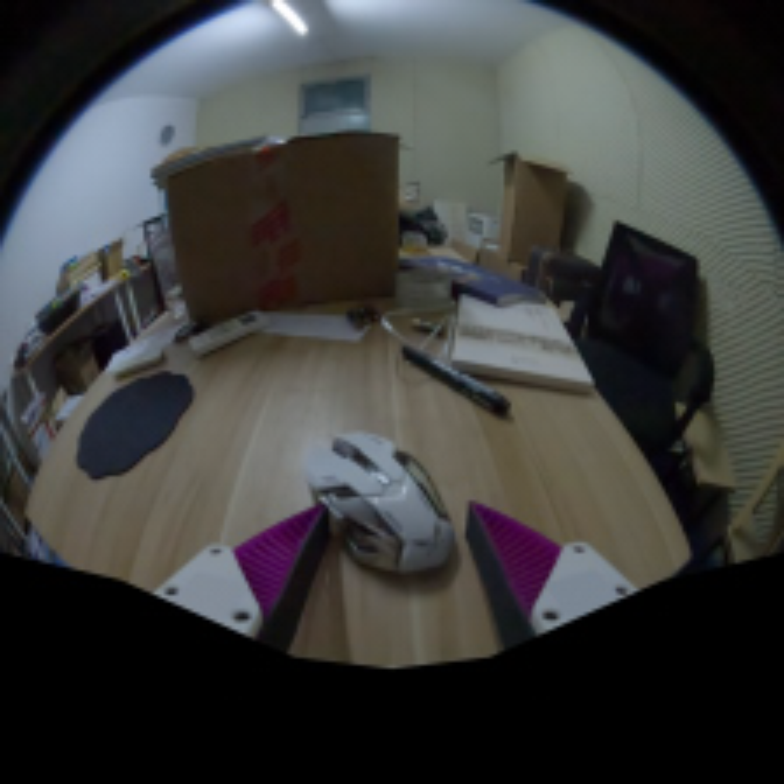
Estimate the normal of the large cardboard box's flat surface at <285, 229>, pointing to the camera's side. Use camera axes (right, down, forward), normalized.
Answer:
(0.17, 0.59, -0.79)
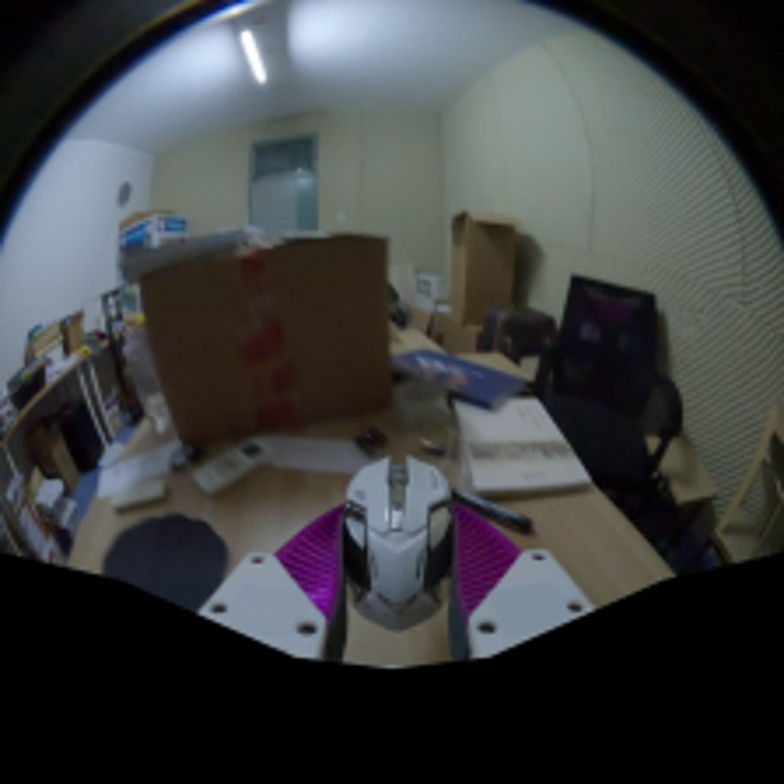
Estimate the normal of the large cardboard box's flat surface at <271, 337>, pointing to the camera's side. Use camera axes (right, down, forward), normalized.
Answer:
(0.35, 0.40, -0.85)
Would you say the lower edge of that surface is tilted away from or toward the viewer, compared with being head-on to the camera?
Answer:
Away from the viewer.
